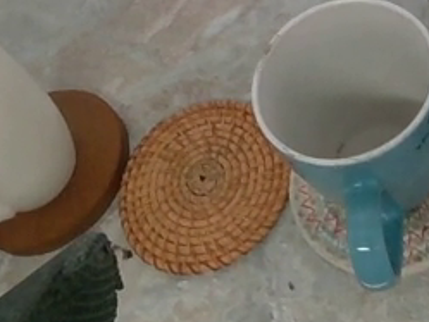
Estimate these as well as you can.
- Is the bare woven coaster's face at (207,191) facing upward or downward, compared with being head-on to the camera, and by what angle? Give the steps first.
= Normal (right, down, forward): x=-0.37, y=-0.42, z=-0.83
Result: Up by 25 deg
